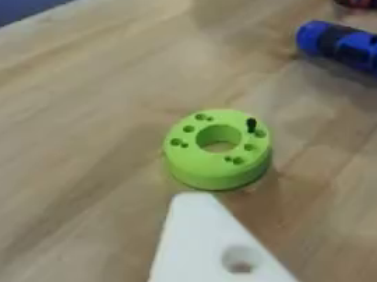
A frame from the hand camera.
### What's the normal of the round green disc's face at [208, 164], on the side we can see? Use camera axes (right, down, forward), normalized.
(-0.10, -0.77, -0.63)

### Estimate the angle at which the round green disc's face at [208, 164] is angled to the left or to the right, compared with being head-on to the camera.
7 degrees left

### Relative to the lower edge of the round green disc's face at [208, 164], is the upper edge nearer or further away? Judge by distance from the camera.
further away

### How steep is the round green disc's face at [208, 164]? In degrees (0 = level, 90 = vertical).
2 degrees

